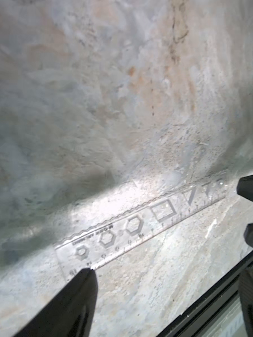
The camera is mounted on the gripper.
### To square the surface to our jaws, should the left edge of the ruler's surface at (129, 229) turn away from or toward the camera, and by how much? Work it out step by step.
Normal (right, down, forward): x=0.41, y=0.25, z=-0.88
Line between the fingertips: x=0.98, y=-0.01, z=-0.21
Result: Turn it 36 degrees away from the camera.

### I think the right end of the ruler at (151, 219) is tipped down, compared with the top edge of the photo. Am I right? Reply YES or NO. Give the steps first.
Ends: right (228, 178); left (60, 267)
Result: NO

